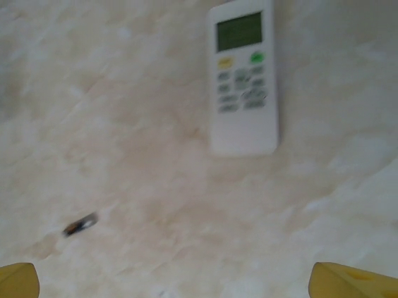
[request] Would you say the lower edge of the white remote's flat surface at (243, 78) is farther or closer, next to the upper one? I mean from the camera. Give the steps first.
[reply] Normal (right, down, forward): [-0.36, -0.14, -0.92]
Result: Closer
